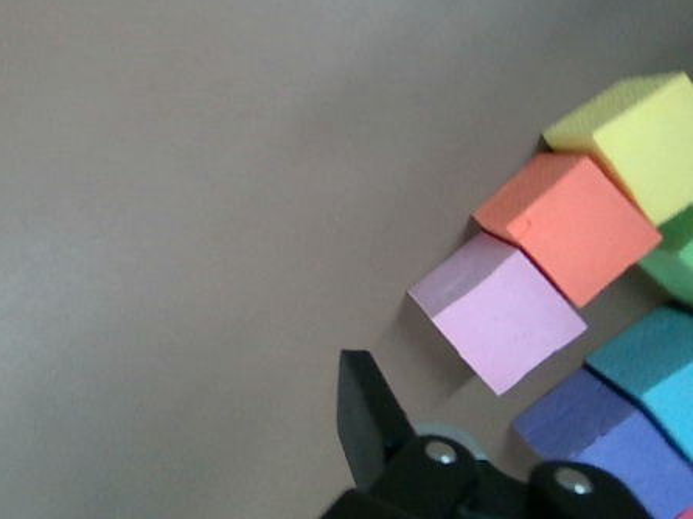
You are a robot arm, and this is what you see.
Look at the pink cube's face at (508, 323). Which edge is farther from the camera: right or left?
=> Right
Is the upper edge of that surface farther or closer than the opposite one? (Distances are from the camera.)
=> Closer
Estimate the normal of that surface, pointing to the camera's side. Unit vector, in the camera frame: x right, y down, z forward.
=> (0.13, 0.21, -0.97)
